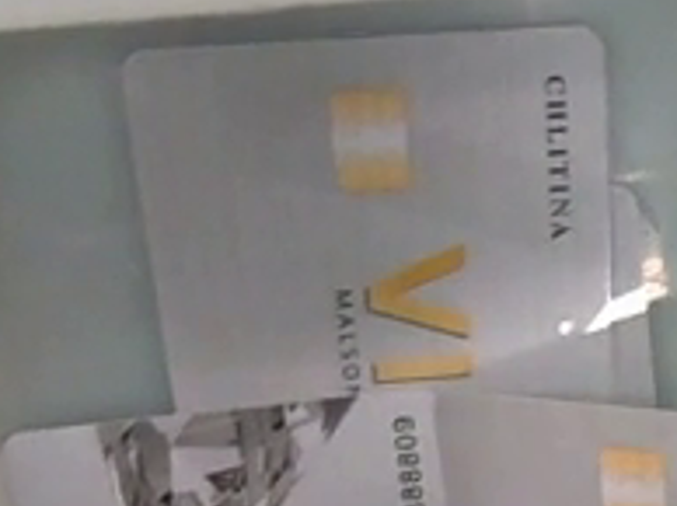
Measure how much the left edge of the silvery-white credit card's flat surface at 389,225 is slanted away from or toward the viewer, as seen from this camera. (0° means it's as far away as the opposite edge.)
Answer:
Toward by 4°.
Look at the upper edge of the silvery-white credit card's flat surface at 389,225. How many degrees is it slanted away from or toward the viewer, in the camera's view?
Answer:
Toward by 8°.
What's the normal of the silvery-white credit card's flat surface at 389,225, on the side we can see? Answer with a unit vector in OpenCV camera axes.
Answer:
(0.05, 0.15, -0.99)
